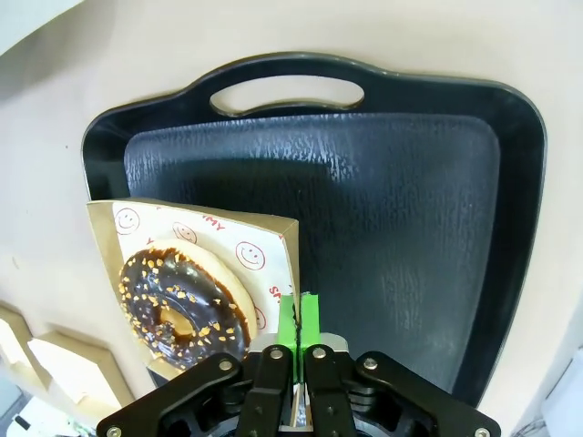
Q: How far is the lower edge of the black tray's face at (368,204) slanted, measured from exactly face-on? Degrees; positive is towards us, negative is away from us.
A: -18
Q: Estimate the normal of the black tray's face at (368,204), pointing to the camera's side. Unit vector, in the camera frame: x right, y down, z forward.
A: (-0.19, 0.35, -0.92)
